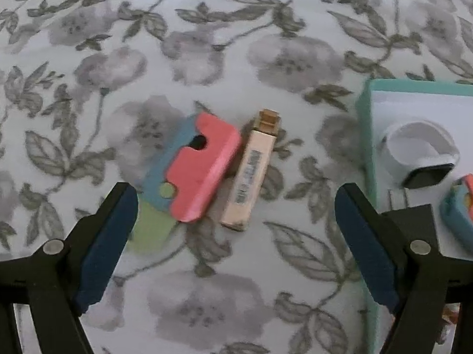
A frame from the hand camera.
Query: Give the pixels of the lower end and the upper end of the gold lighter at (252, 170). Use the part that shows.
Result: (231, 228) and (271, 110)
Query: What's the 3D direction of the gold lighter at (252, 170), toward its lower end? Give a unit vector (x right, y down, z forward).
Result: [-0.32, 0.92, -0.21]
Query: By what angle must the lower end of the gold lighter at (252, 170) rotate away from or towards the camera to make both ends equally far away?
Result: Turn it 15 degrees away from the camera.
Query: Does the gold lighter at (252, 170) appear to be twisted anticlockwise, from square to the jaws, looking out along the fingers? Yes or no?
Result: No.
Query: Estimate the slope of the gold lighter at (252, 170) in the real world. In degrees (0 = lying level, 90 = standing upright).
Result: 1 degree.
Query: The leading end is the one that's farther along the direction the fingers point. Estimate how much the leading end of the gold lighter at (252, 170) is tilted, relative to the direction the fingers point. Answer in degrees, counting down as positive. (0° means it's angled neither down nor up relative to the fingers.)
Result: -49
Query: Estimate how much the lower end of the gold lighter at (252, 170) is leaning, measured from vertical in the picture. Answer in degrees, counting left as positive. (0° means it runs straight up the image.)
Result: 19
